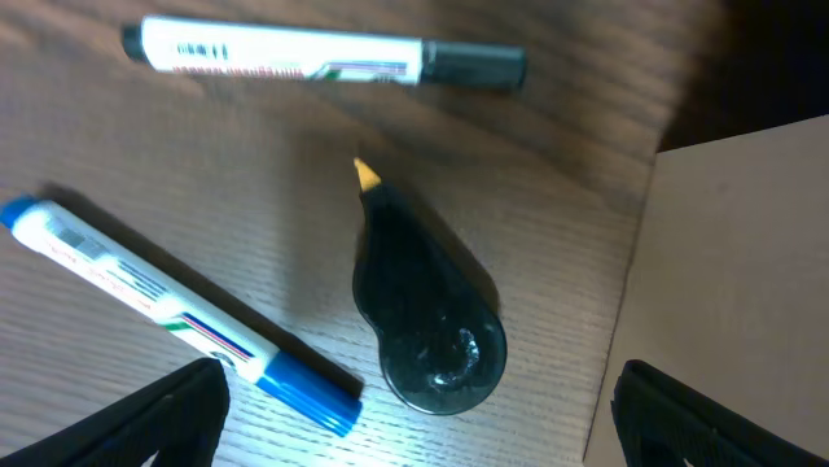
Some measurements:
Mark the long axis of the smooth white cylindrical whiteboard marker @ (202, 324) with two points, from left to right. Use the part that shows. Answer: (10, 200) and (355, 421)
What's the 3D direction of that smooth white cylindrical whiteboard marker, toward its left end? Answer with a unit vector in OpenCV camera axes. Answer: [-0.81, -0.58, -0.11]
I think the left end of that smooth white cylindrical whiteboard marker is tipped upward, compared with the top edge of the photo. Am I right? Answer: yep
